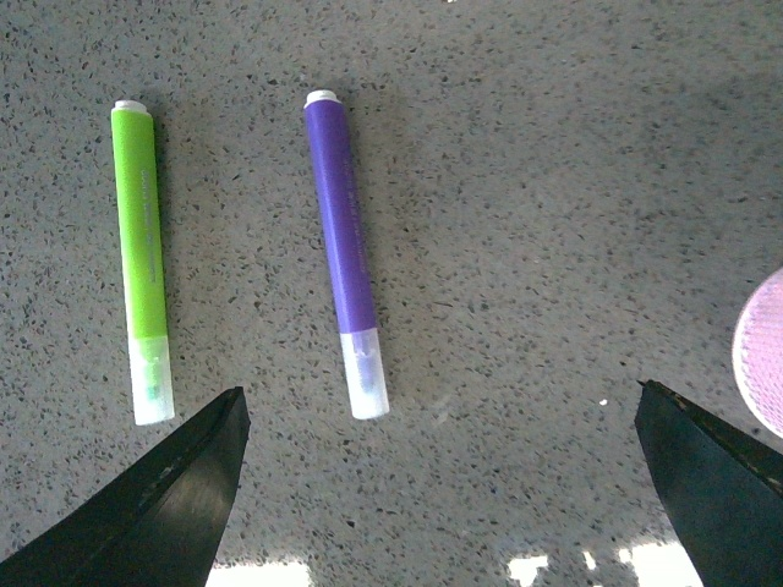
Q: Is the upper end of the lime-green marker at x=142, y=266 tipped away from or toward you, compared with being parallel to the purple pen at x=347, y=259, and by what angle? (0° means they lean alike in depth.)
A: toward by 3°
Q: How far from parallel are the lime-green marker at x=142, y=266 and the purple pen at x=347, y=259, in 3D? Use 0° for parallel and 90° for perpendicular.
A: 5°
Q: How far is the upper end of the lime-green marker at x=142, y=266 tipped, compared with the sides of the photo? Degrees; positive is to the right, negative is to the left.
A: -4
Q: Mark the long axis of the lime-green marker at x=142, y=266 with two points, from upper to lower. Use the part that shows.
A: x=130, y=100 and x=154, y=423
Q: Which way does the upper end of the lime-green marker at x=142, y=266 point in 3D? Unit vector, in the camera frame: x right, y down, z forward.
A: (-0.06, -1.00, -0.02)
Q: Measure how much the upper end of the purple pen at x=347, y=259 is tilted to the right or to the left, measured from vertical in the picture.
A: left by 8°
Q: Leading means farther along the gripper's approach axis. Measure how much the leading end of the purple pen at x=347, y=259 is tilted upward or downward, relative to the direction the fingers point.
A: up by 61°
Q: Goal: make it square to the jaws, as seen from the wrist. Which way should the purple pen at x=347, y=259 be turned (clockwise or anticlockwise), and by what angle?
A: turn it clockwise by 11°
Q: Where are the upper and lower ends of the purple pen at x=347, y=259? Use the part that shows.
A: x=323, y=90 and x=370, y=418
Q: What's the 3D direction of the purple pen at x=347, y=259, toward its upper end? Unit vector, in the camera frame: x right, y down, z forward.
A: (-0.14, -0.99, 0.00)
